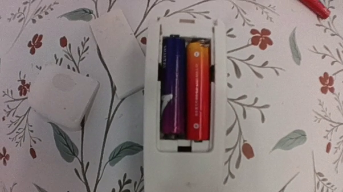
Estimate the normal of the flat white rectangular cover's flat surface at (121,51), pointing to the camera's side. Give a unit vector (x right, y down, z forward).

(-0.01, -0.18, -0.98)

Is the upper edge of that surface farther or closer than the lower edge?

Farther.

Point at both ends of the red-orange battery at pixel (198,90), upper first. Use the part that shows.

(197,40) and (198,141)

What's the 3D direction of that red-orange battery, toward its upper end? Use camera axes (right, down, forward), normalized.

(0.00, -0.99, 0.13)

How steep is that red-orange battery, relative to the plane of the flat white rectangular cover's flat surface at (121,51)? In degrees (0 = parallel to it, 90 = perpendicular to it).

3°.

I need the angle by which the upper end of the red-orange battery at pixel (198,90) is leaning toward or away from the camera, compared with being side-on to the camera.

9° away.

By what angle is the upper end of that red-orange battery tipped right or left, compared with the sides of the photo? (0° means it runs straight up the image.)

0°.

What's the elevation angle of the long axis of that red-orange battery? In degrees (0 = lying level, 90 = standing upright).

3°.

